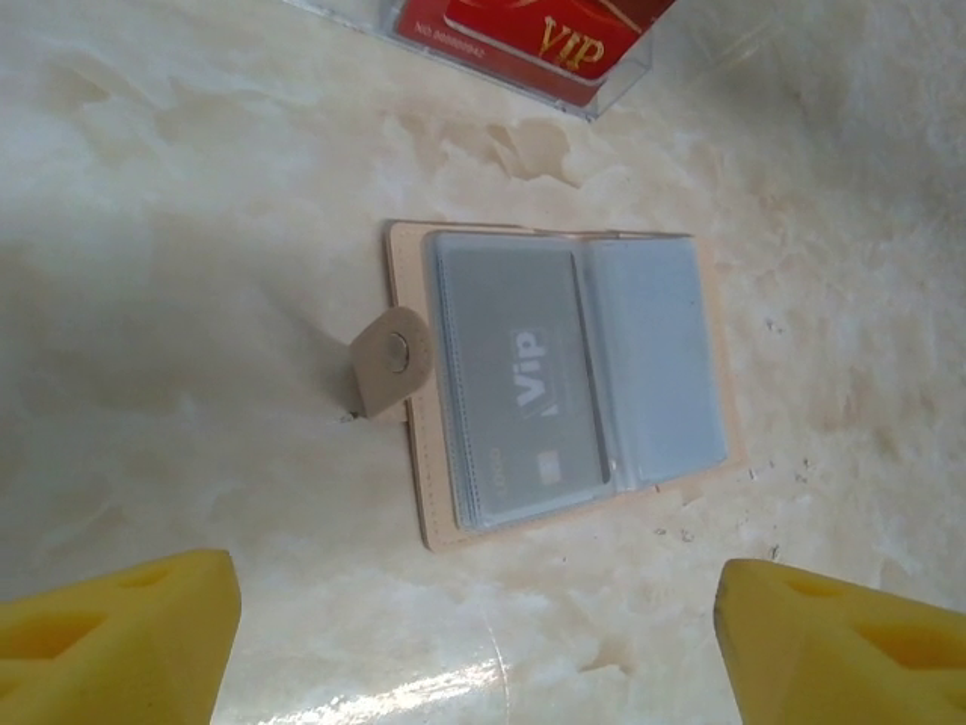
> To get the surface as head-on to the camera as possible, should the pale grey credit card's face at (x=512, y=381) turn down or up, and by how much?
turn it down by 7°
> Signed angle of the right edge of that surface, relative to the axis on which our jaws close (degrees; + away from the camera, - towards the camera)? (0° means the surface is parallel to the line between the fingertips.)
30
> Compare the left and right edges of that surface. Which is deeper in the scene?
the right edge
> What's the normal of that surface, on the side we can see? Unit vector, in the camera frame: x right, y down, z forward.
x=0.51, y=-0.13, z=-0.85
